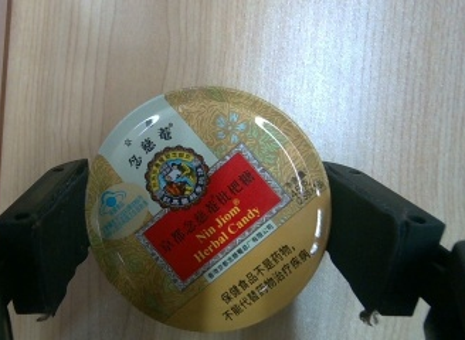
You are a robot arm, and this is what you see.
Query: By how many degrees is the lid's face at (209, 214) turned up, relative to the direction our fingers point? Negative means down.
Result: 13
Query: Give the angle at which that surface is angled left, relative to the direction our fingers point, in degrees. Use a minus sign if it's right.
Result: 5
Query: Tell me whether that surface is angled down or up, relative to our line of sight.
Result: Down
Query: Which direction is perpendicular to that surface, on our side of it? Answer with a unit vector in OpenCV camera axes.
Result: [0.11, 0.07, -0.99]
